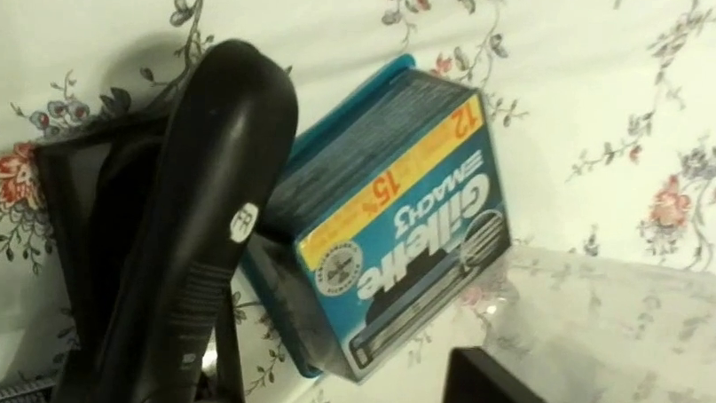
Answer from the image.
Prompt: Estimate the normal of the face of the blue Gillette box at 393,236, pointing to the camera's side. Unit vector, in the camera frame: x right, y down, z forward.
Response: x=0.67, y=0.27, z=-0.70

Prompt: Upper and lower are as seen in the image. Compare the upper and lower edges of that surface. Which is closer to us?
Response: upper

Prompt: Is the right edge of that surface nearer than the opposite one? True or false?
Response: false

